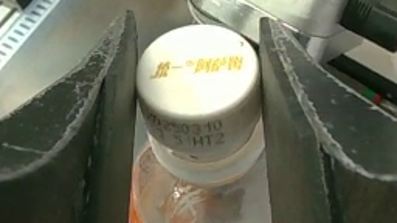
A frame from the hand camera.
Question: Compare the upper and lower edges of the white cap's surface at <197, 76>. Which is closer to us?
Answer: lower

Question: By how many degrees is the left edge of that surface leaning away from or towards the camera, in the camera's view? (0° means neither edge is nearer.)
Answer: away by 9°

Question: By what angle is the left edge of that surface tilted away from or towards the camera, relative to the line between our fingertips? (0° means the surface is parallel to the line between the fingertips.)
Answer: away by 7°

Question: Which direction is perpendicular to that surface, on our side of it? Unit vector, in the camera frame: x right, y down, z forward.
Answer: x=-0.13, y=-0.53, z=-0.84

